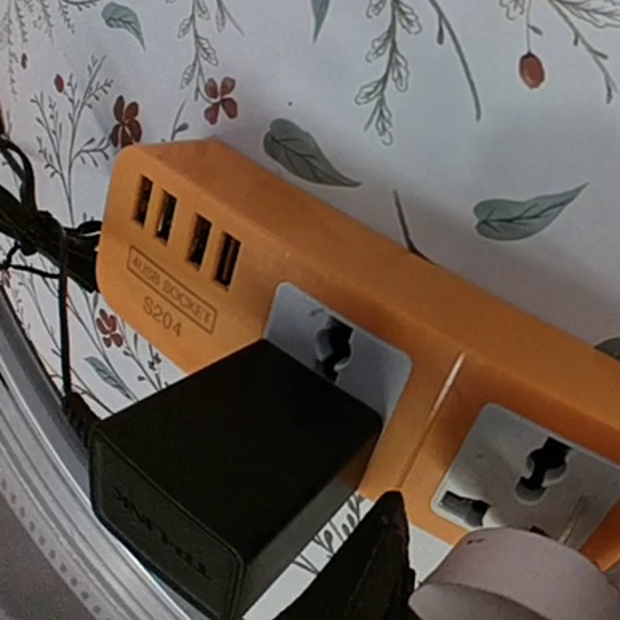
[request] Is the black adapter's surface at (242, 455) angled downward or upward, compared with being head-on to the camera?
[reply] Upward.
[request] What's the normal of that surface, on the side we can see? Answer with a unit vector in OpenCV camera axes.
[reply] x=0.28, y=-0.79, z=-0.54
